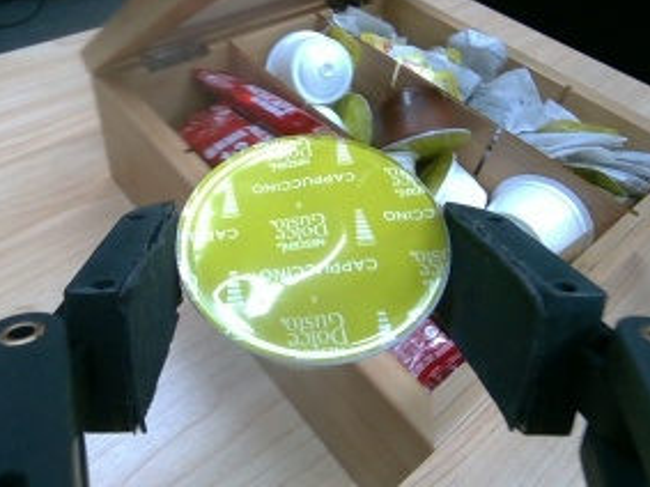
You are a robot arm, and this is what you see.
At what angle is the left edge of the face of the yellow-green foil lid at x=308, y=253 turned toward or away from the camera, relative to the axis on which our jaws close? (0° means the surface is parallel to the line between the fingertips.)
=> 5° away from the camera
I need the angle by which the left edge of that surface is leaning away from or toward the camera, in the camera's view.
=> 0°
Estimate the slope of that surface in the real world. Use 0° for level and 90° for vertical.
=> 12°
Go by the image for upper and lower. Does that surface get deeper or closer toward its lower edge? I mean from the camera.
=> Closer
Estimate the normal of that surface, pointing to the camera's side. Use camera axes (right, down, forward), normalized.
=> x=0.03, y=-0.50, z=-0.87
